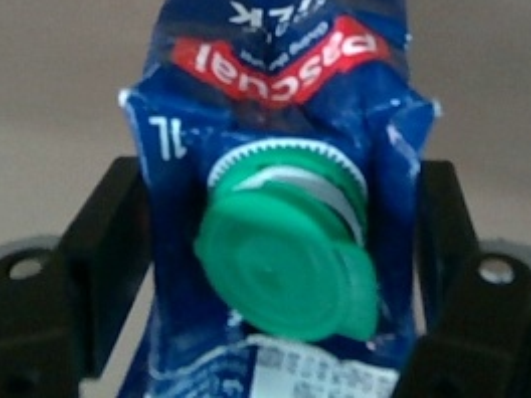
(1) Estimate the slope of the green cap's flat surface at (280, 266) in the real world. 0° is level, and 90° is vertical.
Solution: 14°
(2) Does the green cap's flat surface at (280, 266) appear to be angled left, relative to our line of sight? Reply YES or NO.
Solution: YES
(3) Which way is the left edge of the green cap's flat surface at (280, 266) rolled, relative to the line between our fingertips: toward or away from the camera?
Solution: Away
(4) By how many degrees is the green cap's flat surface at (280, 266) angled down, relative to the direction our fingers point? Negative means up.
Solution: 12
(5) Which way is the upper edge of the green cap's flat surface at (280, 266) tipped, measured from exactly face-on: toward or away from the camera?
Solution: Toward
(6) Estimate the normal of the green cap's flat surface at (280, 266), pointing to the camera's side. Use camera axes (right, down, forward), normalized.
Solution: [-0.31, 0.60, -0.73]
